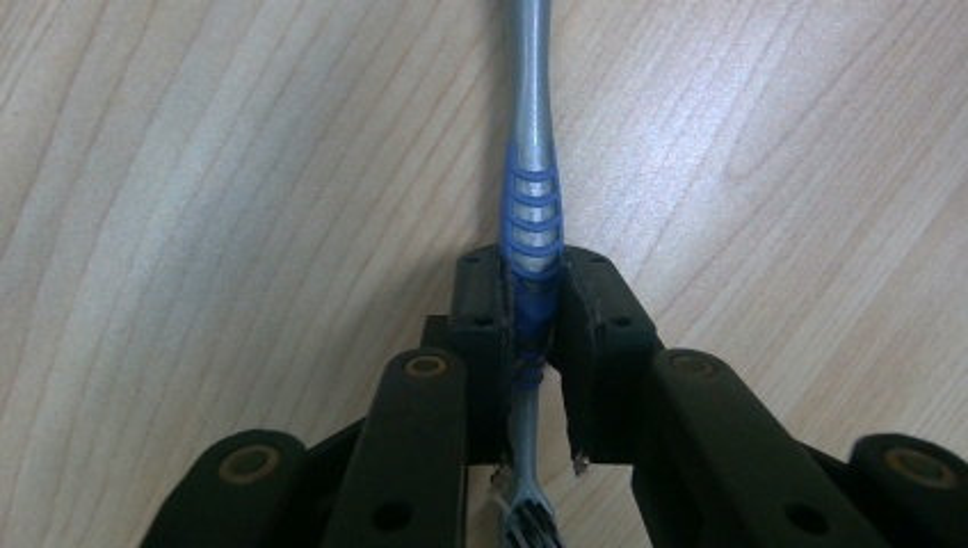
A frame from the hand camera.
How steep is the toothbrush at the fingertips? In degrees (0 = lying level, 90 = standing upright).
2 degrees

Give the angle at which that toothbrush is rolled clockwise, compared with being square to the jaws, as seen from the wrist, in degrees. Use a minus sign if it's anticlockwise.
0

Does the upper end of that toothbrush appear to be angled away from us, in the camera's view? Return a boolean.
false

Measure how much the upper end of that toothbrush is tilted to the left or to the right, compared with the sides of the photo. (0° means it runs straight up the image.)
1 degree to the right

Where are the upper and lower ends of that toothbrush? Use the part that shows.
(535, 0) and (522, 547)

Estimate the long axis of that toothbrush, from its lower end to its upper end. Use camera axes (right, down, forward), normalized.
[0.01, -0.98, -0.18]

